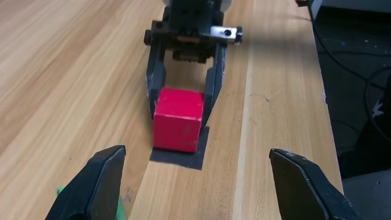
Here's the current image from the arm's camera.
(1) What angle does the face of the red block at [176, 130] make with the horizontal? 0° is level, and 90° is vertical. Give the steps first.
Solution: Normal (right, down, forward): x=-0.08, y=0.57, z=-0.82
Up: x=0.05, y=-0.72, z=-0.69
Result: 81°.
